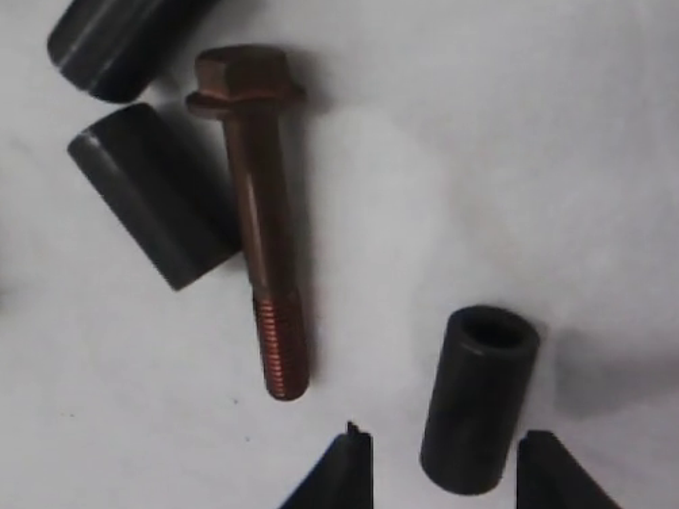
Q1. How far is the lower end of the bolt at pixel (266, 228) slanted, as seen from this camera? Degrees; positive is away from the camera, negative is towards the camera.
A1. 24

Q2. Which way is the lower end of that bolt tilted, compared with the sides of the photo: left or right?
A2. right

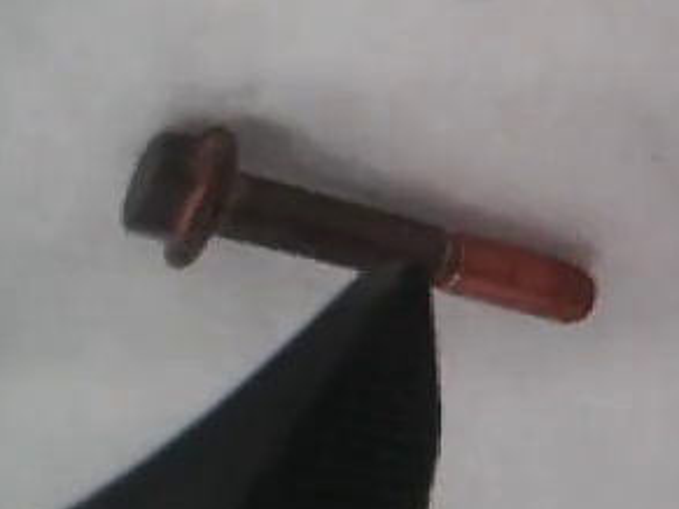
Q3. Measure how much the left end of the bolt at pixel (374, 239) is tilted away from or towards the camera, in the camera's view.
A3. towards the camera by 27°

